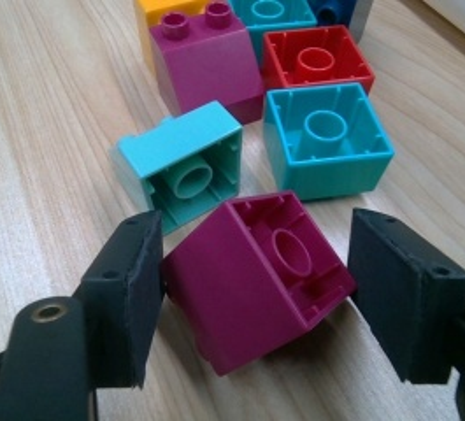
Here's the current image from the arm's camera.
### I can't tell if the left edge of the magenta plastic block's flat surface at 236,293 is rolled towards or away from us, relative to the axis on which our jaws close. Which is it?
away from us

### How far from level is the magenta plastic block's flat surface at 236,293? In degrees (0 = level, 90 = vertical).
53°

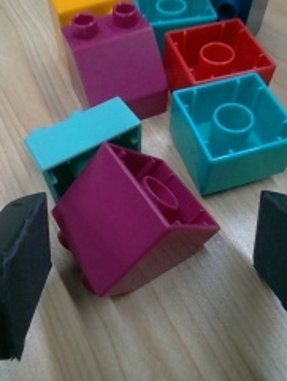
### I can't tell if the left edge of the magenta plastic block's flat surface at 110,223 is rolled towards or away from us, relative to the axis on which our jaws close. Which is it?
away from us

